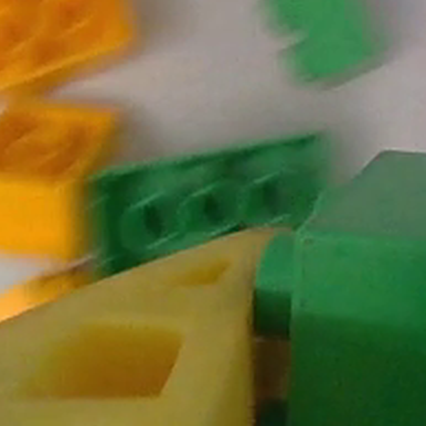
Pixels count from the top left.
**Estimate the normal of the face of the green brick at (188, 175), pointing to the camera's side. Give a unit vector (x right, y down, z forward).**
[-0.22, -0.01, -0.98]

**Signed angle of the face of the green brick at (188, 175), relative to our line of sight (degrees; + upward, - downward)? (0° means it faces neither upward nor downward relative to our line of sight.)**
3

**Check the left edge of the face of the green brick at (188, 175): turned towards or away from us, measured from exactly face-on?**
Away

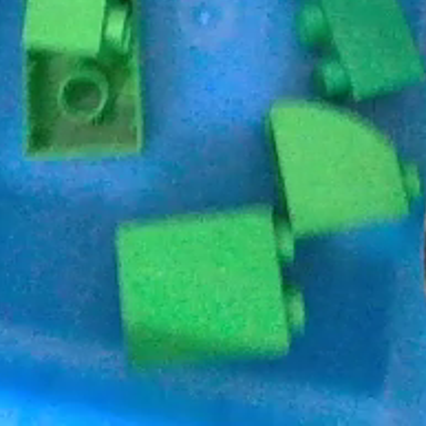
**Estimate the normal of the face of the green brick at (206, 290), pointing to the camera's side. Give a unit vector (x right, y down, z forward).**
[-0.01, 0.03, -1.00]

